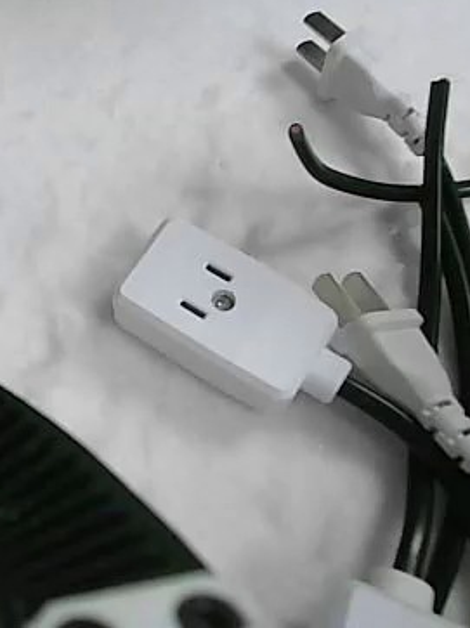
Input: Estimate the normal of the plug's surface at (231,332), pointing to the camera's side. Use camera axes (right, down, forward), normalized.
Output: (0.13, -0.39, -0.91)
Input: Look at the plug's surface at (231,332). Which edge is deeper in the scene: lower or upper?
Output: Upper
